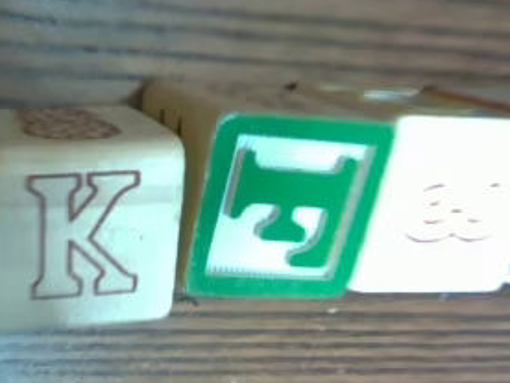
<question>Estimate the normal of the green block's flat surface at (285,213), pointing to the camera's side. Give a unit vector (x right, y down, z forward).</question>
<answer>(0.49, 0.32, -0.81)</answer>
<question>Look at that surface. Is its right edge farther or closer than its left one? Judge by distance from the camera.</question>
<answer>Farther.</answer>
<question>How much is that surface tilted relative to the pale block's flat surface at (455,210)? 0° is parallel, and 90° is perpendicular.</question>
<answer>0°.</answer>
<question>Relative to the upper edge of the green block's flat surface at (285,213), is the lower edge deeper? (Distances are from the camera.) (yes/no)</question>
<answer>Yes.</answer>
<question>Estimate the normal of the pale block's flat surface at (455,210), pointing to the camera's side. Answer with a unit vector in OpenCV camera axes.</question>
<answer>(0.48, 0.33, -0.81)</answer>
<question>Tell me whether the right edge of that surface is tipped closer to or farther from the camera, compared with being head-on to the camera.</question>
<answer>Farther.</answer>
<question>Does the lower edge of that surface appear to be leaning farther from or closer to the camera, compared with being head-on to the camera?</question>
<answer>Farther.</answer>
